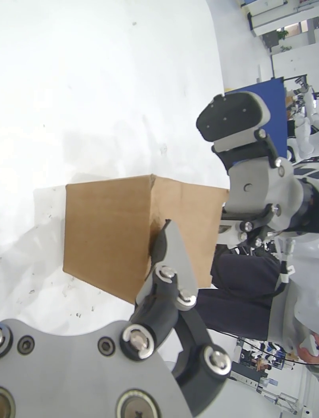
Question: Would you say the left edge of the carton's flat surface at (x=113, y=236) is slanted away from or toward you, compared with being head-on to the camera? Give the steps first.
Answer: Normal (right, down, forward): [-0.43, -0.02, -0.90]
Result: away

